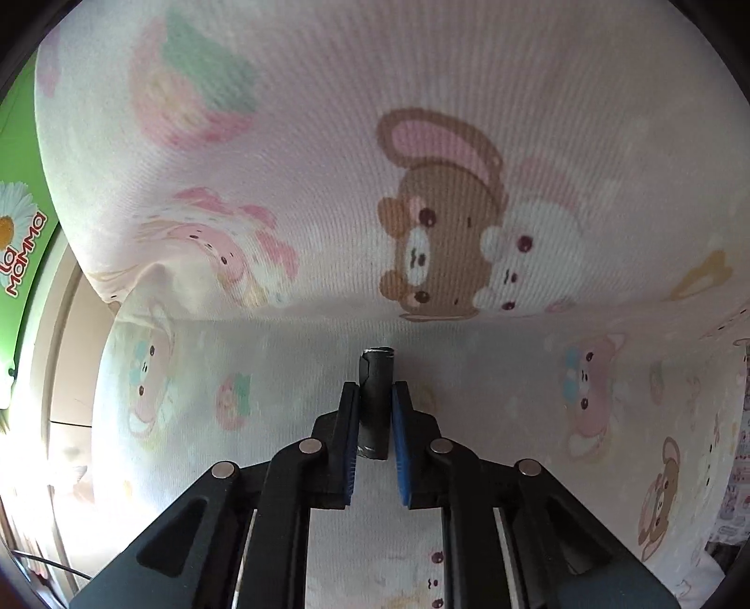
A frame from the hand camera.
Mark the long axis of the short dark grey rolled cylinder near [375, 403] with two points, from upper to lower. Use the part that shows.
[375, 346] and [374, 460]
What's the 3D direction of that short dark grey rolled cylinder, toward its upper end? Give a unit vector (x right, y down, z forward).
(0.00, -0.98, 0.19)
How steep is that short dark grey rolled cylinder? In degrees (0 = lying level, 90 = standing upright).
10 degrees
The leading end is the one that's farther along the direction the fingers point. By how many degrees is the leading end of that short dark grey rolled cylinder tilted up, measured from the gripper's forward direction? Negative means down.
67
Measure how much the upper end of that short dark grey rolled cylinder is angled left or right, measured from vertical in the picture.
0 degrees
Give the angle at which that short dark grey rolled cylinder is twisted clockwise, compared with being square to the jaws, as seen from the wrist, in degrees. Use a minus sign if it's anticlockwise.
0
